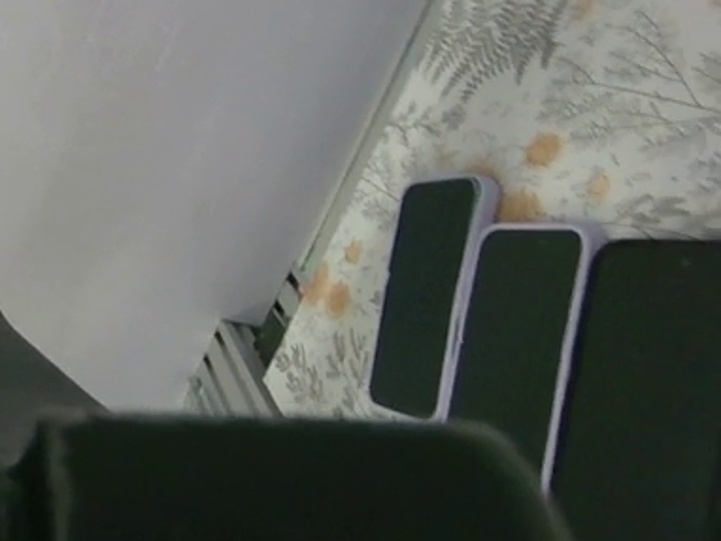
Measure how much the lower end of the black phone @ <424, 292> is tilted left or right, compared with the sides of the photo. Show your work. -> Ends: lower <397, 412>; upper <450, 171>
Result: 12 degrees left
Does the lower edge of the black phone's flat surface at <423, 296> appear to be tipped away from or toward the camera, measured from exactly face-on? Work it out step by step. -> Normal (right, down, forward): x=-0.83, y=-0.20, z=-0.52
Result: toward the camera
